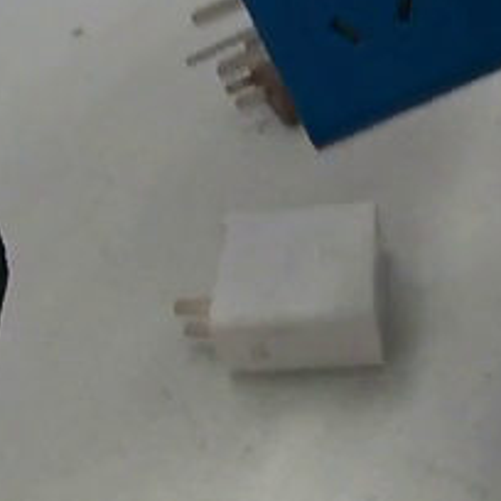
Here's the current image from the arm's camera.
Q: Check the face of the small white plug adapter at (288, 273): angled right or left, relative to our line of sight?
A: Left
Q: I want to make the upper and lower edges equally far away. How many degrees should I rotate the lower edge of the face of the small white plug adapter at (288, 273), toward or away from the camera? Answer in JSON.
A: {"turn": "away", "degrees": 38}
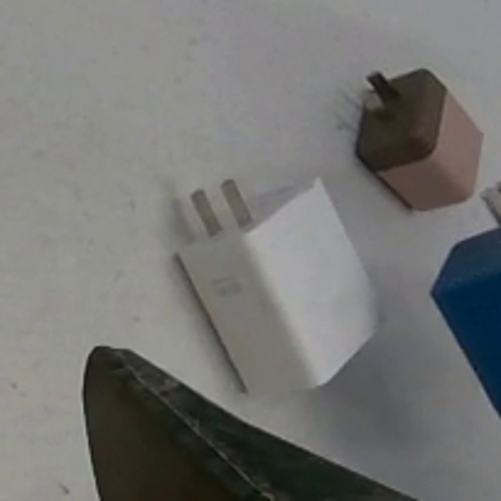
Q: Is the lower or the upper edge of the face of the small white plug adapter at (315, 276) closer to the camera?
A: Lower
